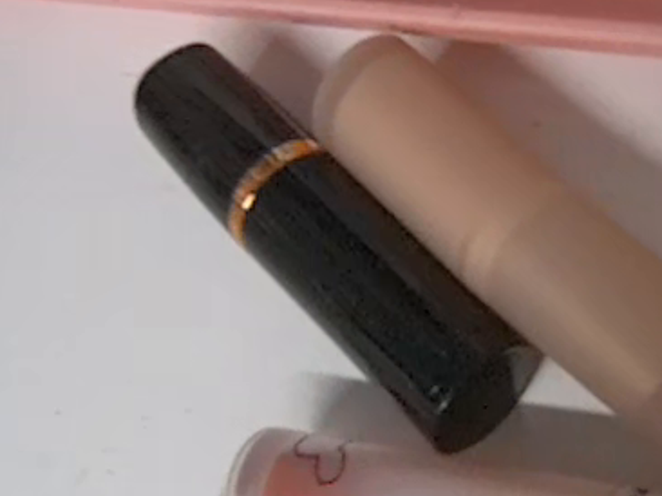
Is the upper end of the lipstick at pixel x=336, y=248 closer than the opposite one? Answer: no
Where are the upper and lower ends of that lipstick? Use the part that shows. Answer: x=158, y=59 and x=500, y=422
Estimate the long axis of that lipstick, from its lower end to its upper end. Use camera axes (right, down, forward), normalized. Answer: x=-0.59, y=-0.60, z=0.54
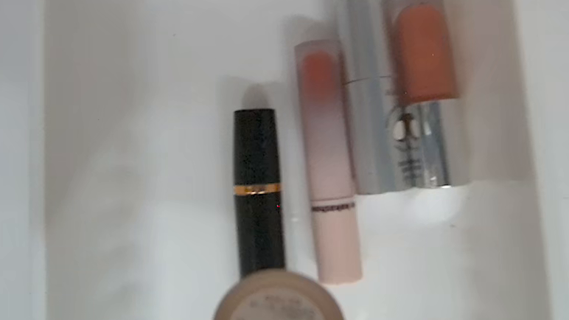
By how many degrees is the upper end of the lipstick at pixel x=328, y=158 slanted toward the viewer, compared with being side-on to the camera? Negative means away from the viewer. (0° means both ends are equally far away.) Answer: -2
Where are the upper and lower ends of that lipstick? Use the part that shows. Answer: x=316, y=40 and x=341, y=283
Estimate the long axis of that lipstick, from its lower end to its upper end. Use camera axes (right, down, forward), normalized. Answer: x=-0.10, y=-0.99, z=0.04
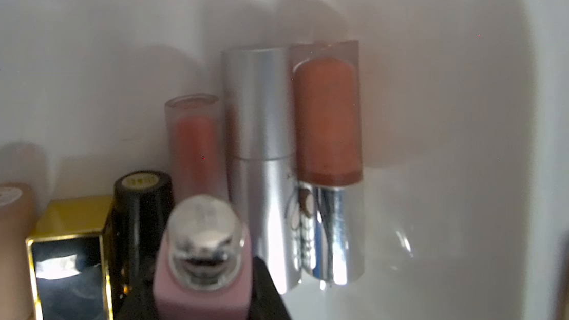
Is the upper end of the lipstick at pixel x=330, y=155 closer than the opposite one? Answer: yes
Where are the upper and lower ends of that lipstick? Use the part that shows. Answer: x=326, y=42 and x=334, y=283
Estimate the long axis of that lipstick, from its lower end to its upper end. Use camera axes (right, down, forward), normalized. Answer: x=-0.02, y=-0.95, z=-0.32
